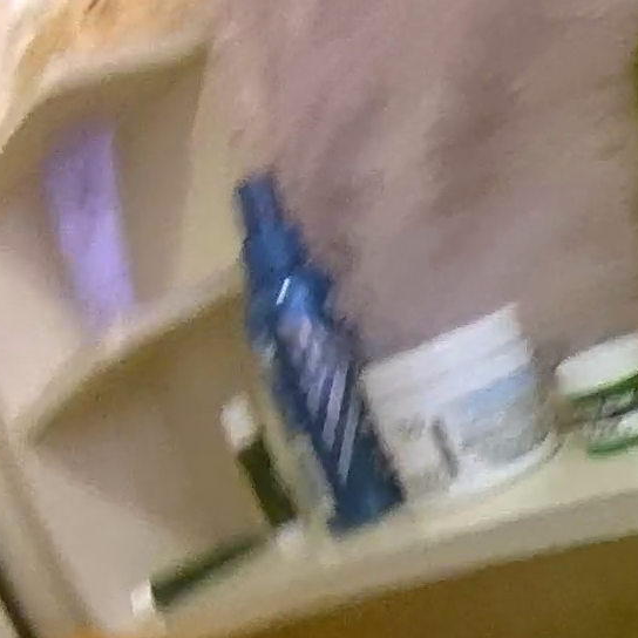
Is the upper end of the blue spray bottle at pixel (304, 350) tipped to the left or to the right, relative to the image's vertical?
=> Left.
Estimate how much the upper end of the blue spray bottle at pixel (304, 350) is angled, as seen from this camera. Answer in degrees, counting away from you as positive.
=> 8
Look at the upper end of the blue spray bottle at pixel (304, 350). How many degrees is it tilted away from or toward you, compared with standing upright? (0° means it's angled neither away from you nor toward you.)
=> 6 degrees away.
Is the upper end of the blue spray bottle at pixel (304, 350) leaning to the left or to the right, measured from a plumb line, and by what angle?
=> 1 degree left.
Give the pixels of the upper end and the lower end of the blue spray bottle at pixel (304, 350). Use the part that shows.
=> (248, 179) and (374, 520)
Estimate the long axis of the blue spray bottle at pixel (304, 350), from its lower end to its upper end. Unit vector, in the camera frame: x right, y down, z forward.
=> x=-0.40, y=-0.90, z=0.15
